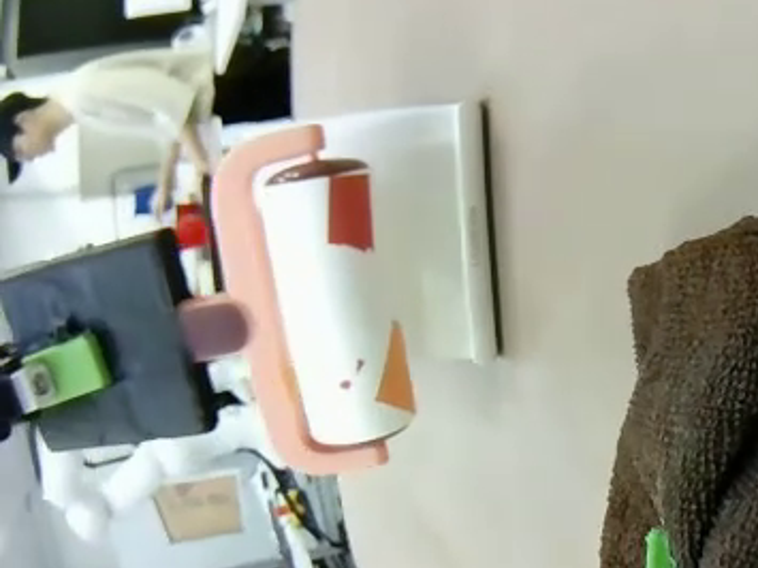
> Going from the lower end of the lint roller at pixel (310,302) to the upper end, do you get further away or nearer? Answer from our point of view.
nearer
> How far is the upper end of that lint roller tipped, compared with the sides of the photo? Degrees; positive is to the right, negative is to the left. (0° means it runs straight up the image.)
-13
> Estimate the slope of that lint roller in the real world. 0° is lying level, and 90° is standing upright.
8 degrees
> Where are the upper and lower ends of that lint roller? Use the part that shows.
(277,131) and (355,470)
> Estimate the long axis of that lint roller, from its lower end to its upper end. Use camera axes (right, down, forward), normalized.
[-0.21, -0.96, -0.16]
